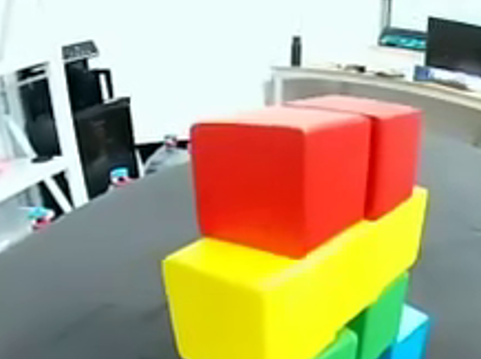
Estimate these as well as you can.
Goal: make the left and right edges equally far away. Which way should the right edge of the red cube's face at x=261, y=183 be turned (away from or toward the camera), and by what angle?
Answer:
Turn it away from the camera by 31°
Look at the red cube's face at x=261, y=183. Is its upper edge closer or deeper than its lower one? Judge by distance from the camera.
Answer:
Closer
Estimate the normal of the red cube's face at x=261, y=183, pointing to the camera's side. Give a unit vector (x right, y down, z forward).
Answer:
(-0.54, 0.17, -0.82)
